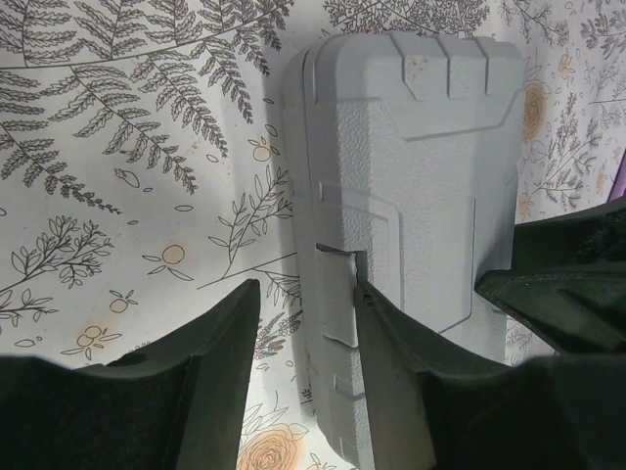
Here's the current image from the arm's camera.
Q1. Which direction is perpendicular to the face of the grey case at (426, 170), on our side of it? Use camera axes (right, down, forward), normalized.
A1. [0.53, 0.21, -0.82]

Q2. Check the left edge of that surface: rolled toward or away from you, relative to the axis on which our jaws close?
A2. toward me

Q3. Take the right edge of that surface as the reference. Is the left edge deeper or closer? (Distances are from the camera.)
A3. closer

